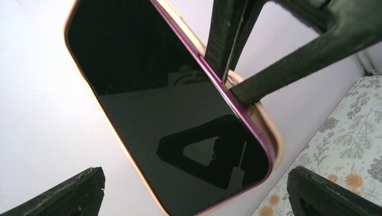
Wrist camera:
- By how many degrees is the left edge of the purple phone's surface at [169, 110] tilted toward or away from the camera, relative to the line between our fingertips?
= Away by 27°.
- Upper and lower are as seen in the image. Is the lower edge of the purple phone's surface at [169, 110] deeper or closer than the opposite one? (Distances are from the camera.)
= Deeper.
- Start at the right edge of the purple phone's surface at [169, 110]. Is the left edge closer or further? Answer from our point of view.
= Further.
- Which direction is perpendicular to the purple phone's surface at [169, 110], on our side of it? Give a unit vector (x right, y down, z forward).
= [-0.47, 0.20, -0.86]
